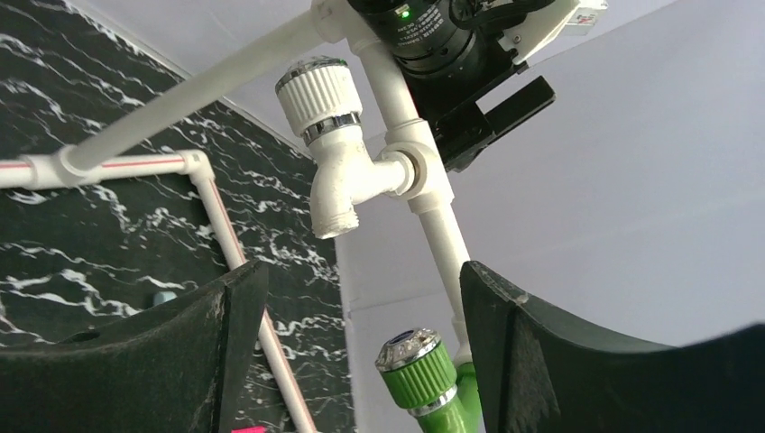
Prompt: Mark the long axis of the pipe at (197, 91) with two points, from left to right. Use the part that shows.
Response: (60, 169) and (317, 24)

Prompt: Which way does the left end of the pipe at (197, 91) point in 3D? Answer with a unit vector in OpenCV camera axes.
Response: x=-0.89, y=0.29, z=0.35

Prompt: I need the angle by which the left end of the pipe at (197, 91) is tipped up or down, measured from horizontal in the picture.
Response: 29 degrees down

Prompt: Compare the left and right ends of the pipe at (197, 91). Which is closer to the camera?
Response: the right end

